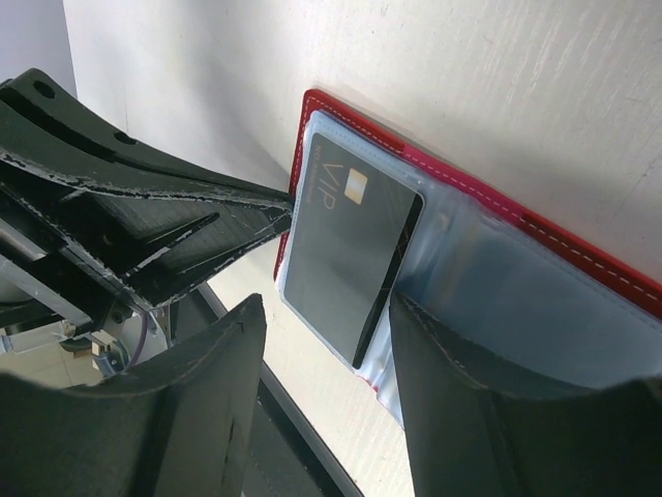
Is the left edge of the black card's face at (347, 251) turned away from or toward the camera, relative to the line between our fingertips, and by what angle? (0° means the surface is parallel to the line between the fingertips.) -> Away by 45°.
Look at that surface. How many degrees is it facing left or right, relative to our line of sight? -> Left by 46°.
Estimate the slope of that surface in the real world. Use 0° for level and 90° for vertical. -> 4°.
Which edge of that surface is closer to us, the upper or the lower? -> Upper.
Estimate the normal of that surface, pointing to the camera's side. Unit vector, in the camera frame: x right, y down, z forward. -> [-0.72, 0.27, -0.64]
